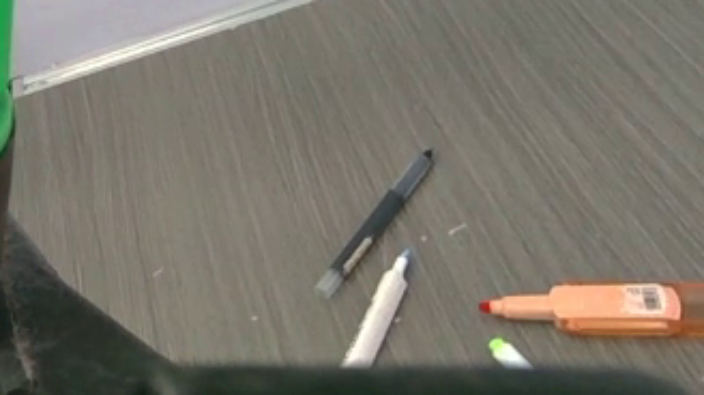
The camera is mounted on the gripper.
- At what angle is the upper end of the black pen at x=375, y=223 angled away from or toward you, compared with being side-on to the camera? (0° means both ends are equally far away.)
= 31° away
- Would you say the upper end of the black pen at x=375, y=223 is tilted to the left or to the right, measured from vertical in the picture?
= Right
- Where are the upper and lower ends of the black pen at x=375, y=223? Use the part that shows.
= x=432, y=150 and x=320, y=295
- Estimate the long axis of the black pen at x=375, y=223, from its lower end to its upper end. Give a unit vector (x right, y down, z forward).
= x=0.51, y=-0.68, z=0.52
